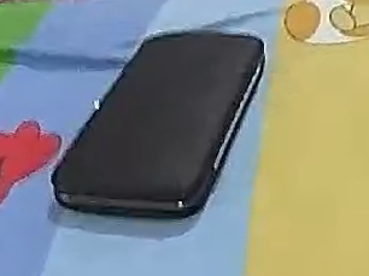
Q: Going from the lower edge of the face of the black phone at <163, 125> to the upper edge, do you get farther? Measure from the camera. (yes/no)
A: yes
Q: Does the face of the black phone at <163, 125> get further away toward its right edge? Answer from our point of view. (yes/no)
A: no
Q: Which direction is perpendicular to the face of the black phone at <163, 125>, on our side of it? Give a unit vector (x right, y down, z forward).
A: [-0.14, -0.81, -0.57]
